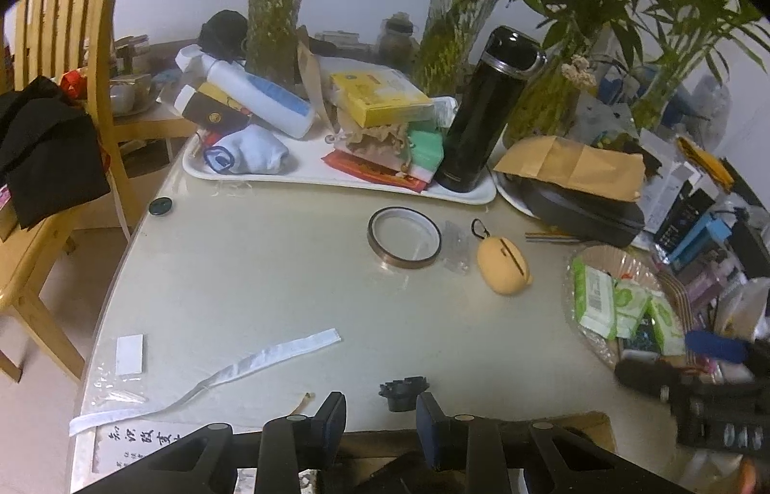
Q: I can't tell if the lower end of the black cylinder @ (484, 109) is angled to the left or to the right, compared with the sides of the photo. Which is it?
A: Left.
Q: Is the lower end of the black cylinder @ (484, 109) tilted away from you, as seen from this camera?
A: Yes.
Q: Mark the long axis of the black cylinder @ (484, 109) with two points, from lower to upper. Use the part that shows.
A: (446, 188) and (520, 33)
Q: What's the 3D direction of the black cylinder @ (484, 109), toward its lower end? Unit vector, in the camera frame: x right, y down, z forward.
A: (-0.23, 0.64, 0.73)
